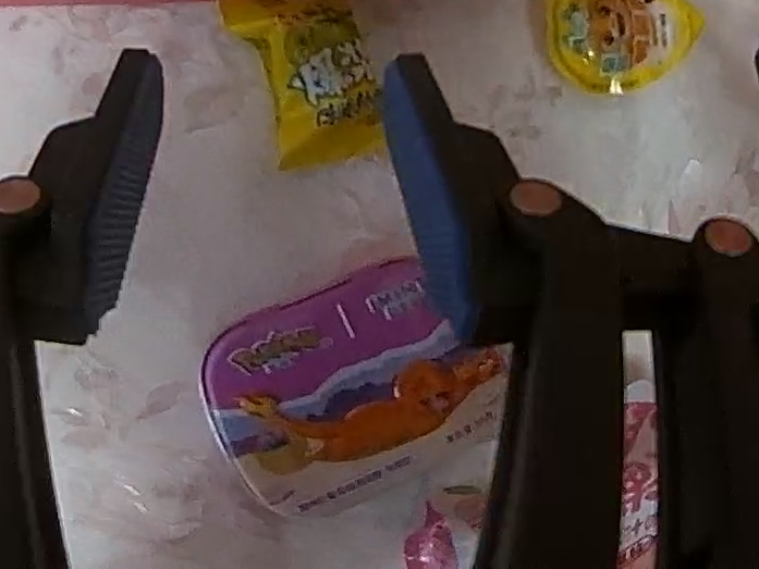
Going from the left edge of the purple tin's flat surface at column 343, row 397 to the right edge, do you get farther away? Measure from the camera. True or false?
true
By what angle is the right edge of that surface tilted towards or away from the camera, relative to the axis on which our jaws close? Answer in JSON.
{"direction": "away", "degrees": 9}
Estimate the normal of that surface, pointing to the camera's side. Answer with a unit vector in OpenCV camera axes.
x=0.32, y=0.02, z=-0.95
